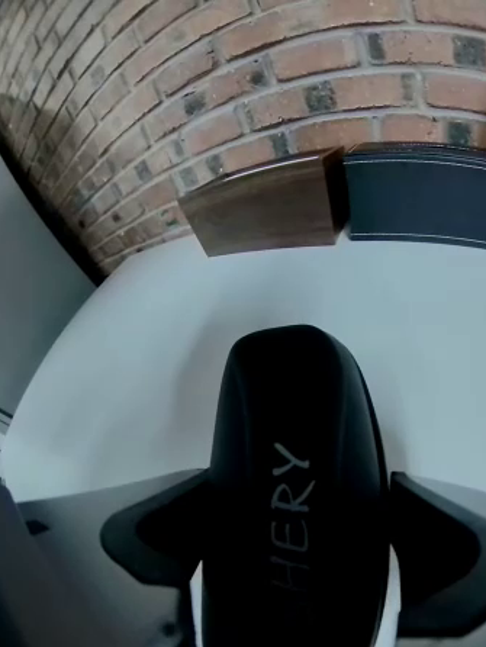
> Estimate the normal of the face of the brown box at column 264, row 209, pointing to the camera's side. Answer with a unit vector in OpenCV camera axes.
[-0.42, 0.74, -0.53]
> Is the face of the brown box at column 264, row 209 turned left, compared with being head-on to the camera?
yes
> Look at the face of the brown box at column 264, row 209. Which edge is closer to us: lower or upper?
upper
